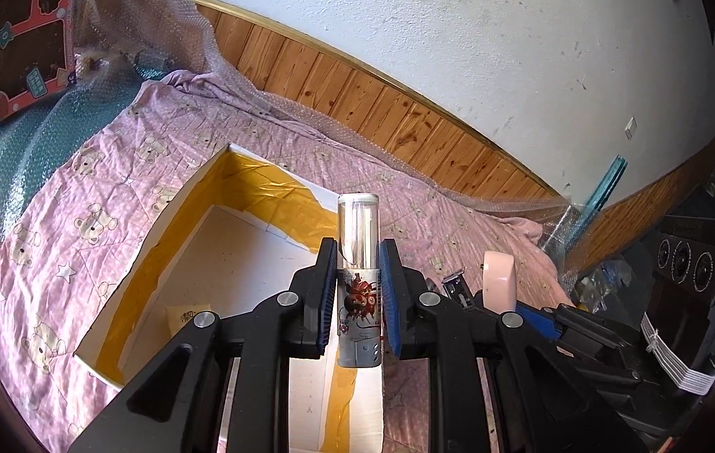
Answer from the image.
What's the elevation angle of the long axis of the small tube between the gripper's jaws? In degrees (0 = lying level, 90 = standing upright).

33°

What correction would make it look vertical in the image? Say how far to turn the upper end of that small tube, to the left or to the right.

0°

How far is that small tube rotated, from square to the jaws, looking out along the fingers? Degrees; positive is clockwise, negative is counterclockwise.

-1

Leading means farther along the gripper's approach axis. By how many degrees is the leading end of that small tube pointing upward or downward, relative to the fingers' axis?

56° up

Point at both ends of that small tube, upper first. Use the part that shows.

(x=358, y=193) and (x=359, y=367)

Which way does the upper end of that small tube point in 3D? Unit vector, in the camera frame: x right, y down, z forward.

x=-0.01, y=-0.99, z=0.14

